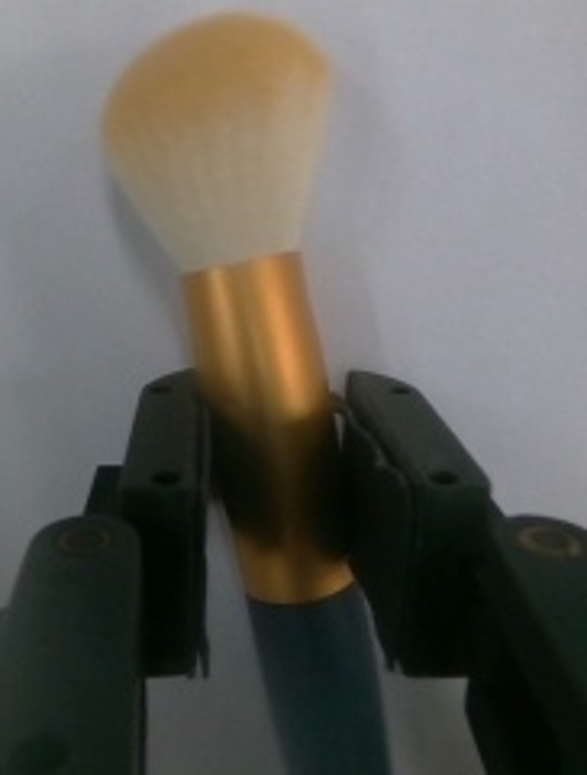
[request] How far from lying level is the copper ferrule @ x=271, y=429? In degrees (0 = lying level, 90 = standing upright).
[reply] 3 deg
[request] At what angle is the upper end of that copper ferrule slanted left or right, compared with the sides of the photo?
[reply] left by 10 deg
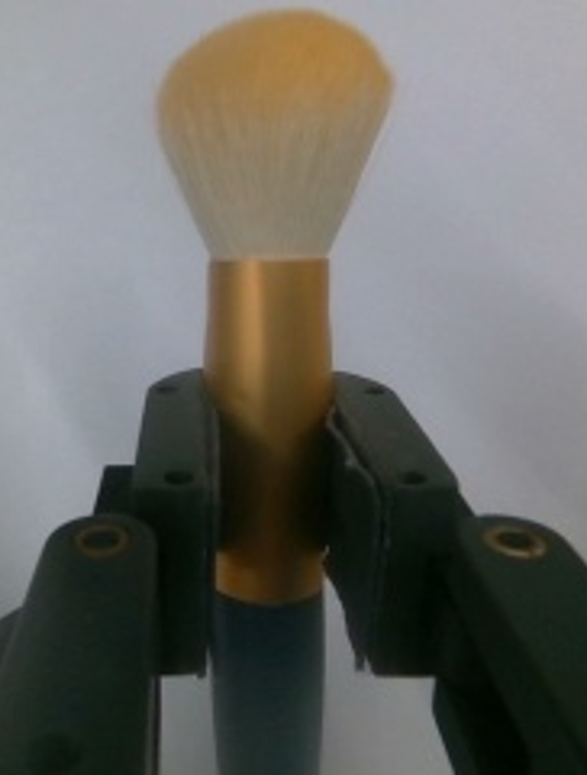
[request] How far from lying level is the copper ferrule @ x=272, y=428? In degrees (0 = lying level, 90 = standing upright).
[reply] 35 deg
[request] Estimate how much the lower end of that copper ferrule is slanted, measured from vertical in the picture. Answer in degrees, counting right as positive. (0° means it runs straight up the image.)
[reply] 0
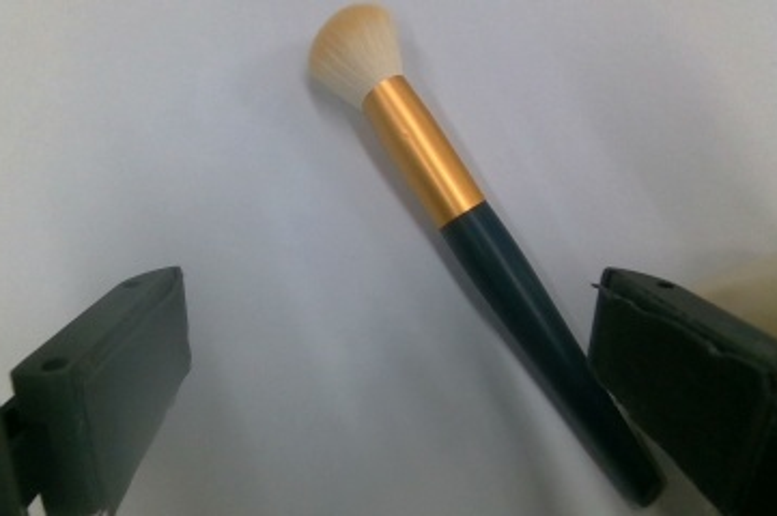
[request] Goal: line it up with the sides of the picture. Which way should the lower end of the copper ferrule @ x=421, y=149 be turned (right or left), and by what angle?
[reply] turn it left by 33 deg
